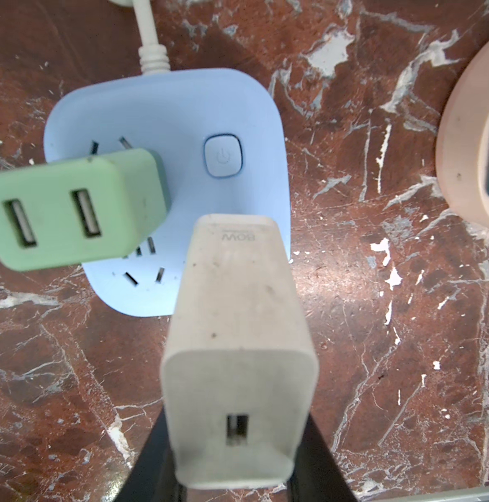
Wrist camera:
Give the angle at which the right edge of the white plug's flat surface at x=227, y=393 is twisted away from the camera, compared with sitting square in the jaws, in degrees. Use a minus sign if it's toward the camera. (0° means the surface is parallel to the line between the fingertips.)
1

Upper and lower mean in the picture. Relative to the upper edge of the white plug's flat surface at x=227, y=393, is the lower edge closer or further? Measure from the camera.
Further

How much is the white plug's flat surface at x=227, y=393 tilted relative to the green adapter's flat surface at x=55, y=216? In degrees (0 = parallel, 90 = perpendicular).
5 degrees

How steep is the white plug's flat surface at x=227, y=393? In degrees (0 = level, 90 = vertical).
4 degrees

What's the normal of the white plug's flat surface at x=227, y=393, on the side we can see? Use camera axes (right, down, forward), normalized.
[0.03, 0.44, -0.90]

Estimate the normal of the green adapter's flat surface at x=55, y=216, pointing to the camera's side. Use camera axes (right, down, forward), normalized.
[0.04, 0.37, -0.93]

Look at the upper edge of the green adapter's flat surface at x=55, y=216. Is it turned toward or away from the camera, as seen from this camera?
Toward

